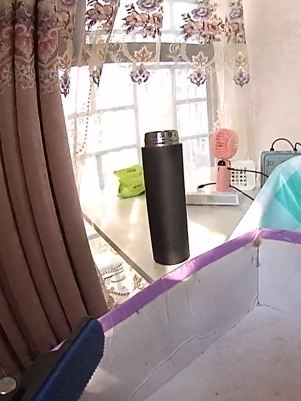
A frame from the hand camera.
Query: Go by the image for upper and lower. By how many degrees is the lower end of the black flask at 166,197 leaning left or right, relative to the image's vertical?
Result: 3° right
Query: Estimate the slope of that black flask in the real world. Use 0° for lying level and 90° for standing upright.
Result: 85°
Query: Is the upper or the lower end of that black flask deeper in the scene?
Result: lower
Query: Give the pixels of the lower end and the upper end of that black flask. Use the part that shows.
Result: 170,264 and 163,130
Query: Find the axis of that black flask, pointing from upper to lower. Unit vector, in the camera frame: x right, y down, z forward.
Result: x=0.07, y=0.96, z=0.26
